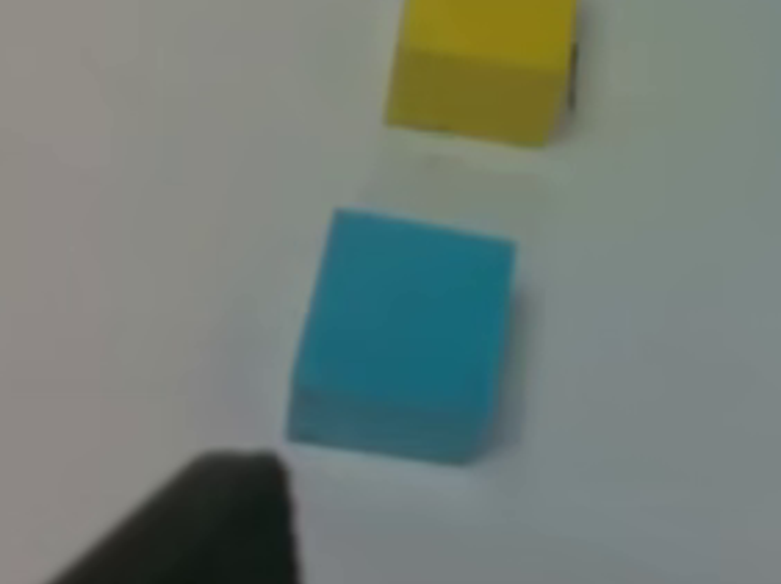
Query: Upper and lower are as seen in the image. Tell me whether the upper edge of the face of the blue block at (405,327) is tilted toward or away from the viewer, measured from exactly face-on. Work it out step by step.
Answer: Normal (right, down, forward): (0.09, -0.38, -0.92)
Result: Away from the viewer
